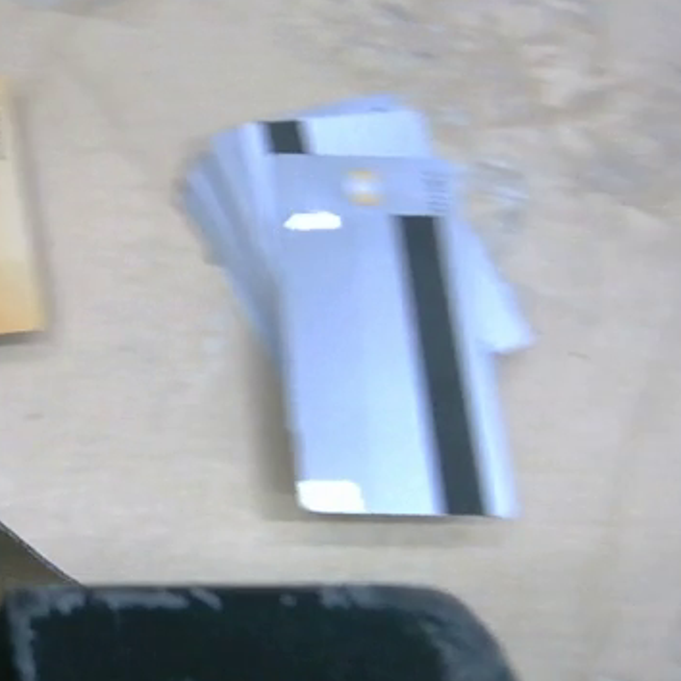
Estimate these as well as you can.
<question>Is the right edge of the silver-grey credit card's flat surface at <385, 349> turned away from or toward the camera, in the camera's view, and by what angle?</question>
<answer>away from the camera by 26°</answer>
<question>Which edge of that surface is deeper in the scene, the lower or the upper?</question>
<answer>the upper edge</answer>
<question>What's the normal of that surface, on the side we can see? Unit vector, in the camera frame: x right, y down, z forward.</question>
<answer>x=0.39, y=-0.27, z=-0.88</answer>
